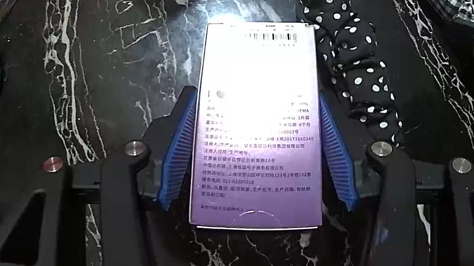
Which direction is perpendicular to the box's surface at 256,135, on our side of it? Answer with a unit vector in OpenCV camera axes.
x=-0.04, y=-0.15, z=-0.99
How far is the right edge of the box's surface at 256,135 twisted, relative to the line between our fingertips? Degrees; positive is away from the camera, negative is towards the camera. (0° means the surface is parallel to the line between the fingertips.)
0
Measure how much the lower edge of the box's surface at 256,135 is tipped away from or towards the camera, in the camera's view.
Towards the camera by 8°
